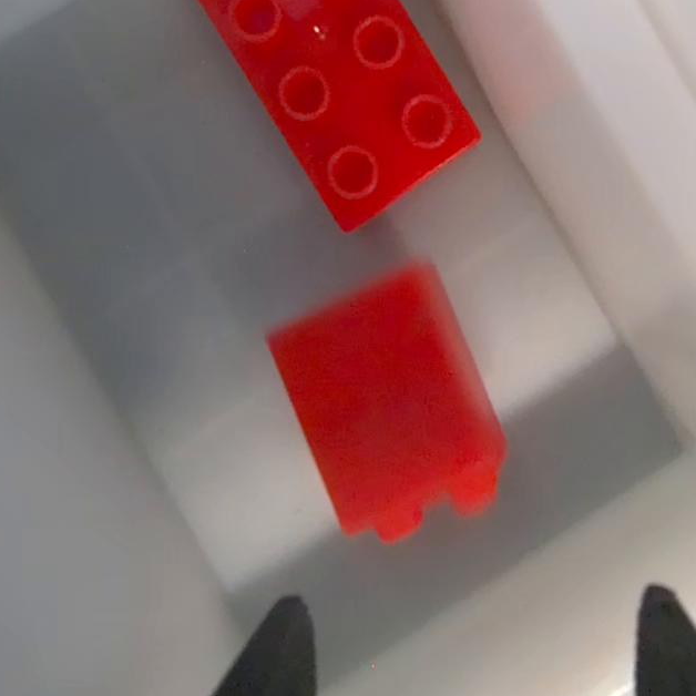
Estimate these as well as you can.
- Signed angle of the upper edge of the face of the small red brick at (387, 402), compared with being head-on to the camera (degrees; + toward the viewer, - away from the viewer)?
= 12
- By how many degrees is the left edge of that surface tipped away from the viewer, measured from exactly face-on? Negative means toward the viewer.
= 6
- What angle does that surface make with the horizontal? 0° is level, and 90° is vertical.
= 5°.
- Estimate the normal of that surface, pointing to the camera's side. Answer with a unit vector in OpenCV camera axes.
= (-0.15, 0.14, -0.98)
